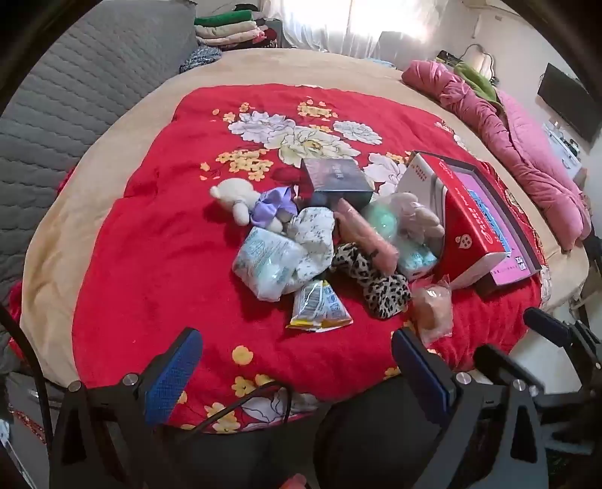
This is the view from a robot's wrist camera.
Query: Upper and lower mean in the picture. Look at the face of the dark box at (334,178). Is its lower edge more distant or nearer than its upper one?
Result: Nearer
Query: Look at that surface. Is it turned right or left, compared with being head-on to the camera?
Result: Right
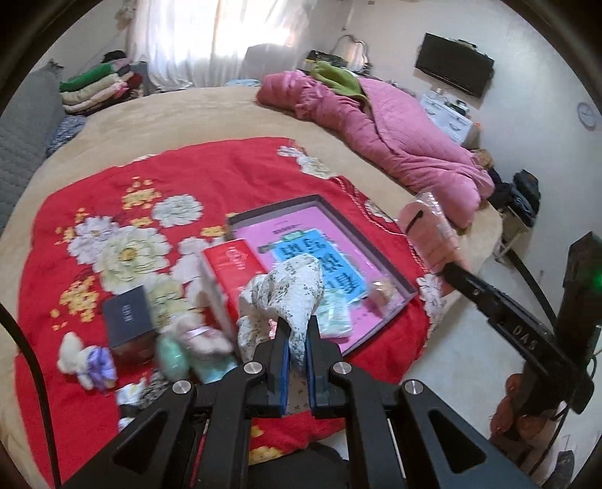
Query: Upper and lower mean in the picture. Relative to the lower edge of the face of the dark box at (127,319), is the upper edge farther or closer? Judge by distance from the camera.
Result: Farther
